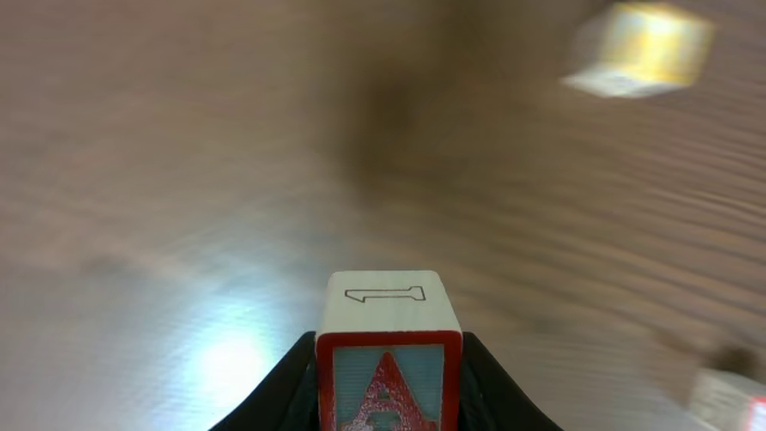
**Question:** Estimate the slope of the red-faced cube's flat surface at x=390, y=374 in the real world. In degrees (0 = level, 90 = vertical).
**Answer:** 3 degrees

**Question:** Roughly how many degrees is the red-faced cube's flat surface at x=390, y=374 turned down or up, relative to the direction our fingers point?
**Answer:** up by 20 degrees

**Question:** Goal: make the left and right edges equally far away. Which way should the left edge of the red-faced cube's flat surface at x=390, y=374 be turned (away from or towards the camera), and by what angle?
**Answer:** turn it away from the camera by 6 degrees

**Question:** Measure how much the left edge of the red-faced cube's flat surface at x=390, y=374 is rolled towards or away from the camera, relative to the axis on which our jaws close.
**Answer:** towards the camera by 4 degrees

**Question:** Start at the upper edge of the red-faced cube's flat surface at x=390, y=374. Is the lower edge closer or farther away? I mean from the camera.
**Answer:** farther away

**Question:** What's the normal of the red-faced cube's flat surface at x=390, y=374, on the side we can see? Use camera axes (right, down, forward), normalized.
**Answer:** [0.07, 0.10, -0.99]

